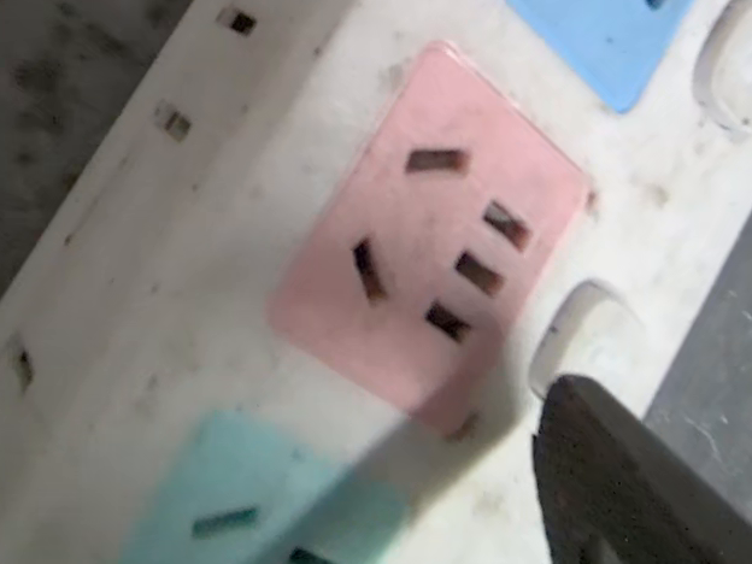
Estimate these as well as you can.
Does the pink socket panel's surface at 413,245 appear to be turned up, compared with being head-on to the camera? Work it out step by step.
Normal (right, down, forward): x=0.56, y=0.42, z=-0.72
Result: no
